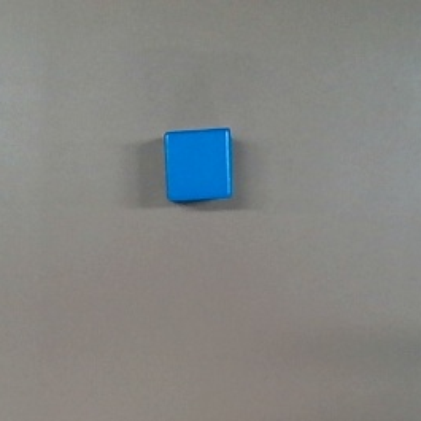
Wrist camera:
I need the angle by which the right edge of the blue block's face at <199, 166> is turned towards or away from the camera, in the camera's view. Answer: away from the camera by 4°
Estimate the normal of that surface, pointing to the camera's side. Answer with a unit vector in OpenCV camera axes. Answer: (0.08, 0.04, -1.00)
